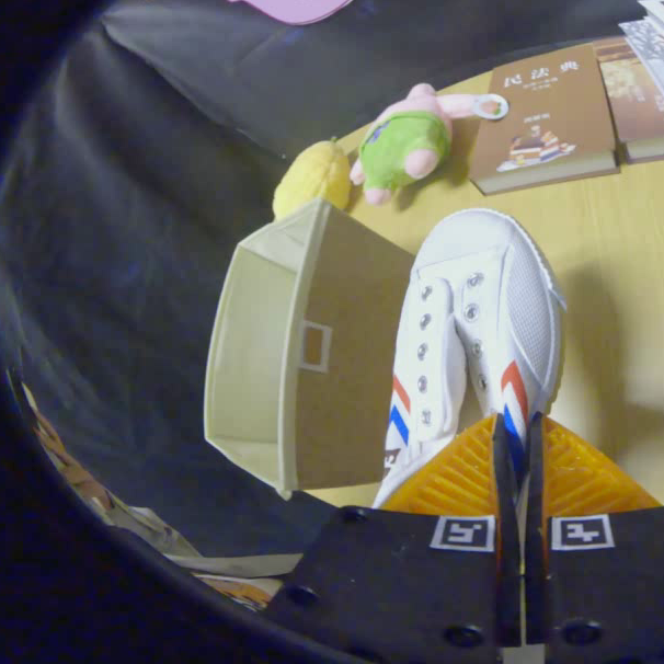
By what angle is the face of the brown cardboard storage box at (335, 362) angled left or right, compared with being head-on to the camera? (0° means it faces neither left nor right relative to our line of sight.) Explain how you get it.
Normal (right, down, forward): (0.59, -0.06, -0.80)
Result: 37° right
